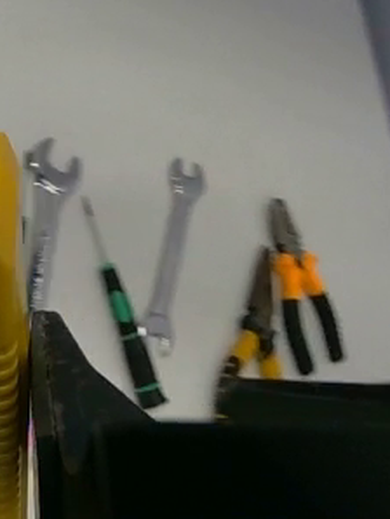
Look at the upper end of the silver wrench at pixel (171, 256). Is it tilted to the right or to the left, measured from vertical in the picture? To the right.
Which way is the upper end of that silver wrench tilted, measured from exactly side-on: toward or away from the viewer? Away from the viewer.
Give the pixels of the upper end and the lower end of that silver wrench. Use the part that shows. (192, 161) and (149, 351)
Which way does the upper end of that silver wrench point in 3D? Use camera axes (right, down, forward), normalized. x=0.18, y=-0.87, z=0.46
